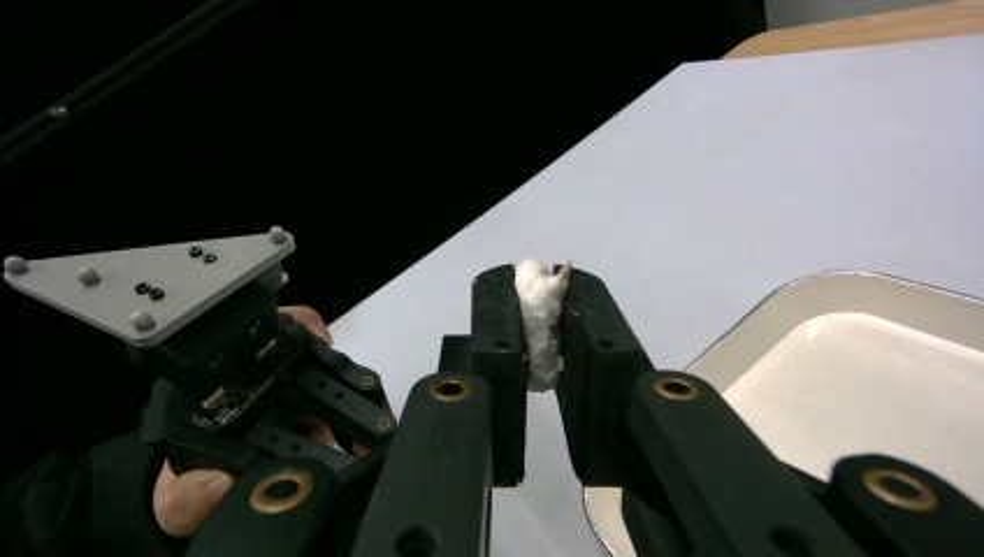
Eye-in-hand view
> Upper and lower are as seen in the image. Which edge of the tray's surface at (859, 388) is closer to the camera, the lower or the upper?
lower
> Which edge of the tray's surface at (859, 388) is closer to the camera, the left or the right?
right
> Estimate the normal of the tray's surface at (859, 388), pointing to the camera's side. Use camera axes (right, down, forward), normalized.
[-0.52, -0.73, -0.45]
